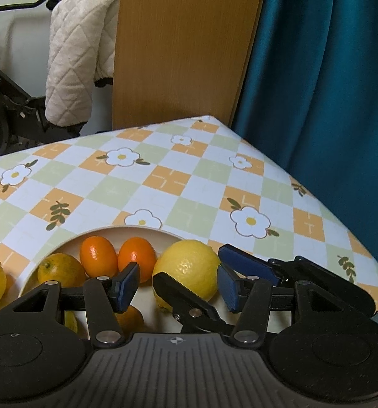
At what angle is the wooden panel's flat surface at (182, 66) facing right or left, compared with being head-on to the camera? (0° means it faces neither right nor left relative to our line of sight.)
right by 1 degree
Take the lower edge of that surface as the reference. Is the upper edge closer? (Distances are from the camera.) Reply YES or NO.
YES
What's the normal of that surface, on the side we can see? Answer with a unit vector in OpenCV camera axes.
[0.03, 0.69, -0.72]
